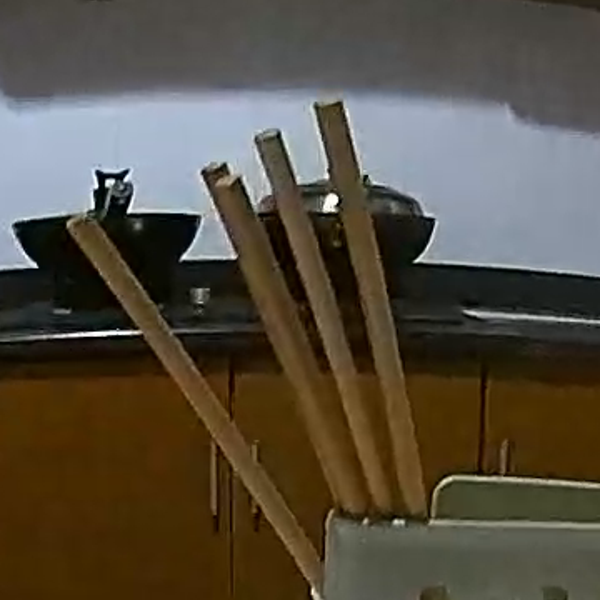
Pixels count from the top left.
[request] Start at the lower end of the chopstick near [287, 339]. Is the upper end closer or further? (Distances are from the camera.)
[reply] closer
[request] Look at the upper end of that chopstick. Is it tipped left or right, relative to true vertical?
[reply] left
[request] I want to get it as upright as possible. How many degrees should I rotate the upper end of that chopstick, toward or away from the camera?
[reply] turn it 19° away from the camera
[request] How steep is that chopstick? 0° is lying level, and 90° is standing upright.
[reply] 63°
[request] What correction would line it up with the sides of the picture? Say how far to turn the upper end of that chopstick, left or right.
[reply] turn it 21° right
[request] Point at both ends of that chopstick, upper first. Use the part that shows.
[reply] [214, 163] and [354, 519]
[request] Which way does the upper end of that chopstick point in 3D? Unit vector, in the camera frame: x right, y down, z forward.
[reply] [-0.32, -0.89, -0.33]
